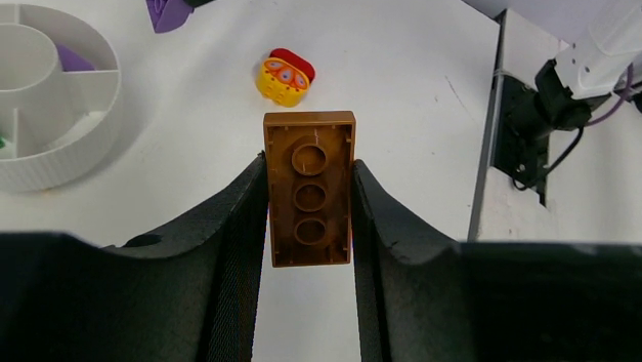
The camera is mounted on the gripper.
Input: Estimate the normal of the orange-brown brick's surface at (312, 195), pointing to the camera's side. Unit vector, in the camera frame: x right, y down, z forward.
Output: (0.05, 0.51, -0.86)
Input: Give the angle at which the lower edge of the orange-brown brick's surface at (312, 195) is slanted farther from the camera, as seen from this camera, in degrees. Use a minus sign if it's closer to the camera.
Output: 33
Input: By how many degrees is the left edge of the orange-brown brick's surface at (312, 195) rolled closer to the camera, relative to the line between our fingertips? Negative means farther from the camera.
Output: 4
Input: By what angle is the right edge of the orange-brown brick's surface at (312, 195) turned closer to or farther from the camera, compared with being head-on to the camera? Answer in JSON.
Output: {"direction": "farther", "degrees": 2}
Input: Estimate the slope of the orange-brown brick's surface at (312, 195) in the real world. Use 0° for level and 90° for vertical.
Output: 54°
